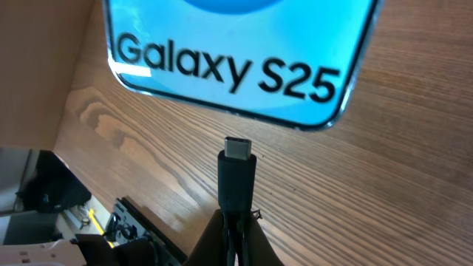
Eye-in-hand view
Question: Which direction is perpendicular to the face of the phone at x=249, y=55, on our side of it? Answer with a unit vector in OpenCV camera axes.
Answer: x=-0.28, y=0.33, z=-0.90

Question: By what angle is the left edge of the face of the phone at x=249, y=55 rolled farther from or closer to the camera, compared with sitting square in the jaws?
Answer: farther by 16 degrees

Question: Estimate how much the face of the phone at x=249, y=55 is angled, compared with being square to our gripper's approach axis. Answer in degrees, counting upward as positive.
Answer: 5

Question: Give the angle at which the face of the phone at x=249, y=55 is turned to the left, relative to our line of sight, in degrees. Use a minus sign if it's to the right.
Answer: 13

